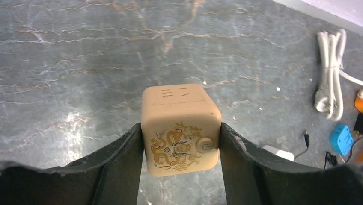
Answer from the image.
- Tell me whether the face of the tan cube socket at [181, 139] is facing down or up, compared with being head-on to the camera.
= Down
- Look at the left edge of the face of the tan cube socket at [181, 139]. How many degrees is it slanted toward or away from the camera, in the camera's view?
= 7° toward
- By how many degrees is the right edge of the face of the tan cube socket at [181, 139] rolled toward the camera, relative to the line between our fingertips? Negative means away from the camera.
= -6
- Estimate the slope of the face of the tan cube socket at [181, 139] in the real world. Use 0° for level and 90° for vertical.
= 24°
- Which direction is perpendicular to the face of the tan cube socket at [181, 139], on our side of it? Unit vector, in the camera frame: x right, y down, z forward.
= x=0.10, y=0.37, z=-0.92
